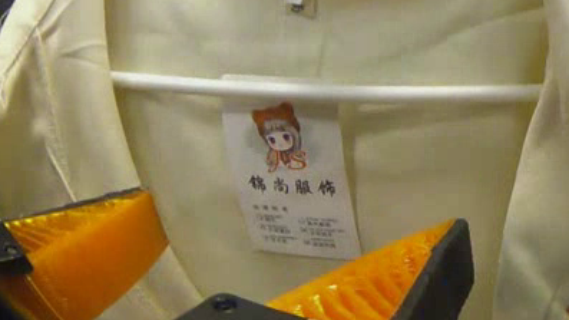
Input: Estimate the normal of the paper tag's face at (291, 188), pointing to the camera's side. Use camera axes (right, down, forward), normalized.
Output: [-0.30, 0.31, -0.91]
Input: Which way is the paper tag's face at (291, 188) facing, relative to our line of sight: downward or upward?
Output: downward
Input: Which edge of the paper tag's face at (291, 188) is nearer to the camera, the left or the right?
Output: the right edge
